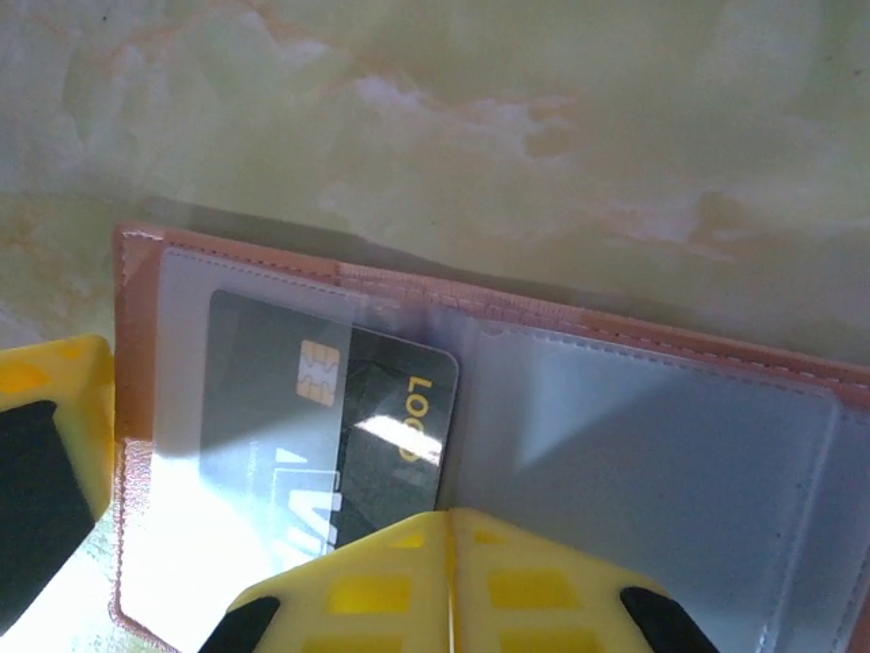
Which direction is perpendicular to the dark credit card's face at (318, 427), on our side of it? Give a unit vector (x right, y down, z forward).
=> (-0.40, 0.13, -0.91)
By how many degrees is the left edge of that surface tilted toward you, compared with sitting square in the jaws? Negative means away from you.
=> -23
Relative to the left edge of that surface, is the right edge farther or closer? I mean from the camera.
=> Closer
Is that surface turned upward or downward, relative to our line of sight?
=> Downward
